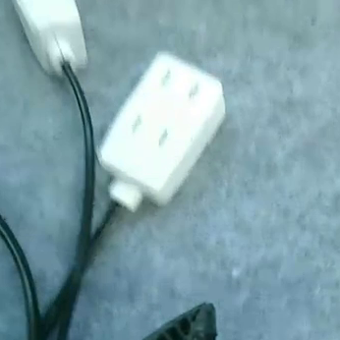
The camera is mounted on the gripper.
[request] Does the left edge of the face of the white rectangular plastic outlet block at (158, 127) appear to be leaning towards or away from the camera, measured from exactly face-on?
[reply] away
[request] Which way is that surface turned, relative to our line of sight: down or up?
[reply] up
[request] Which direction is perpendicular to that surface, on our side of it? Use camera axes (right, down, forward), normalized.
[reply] [-0.18, -0.34, -0.92]
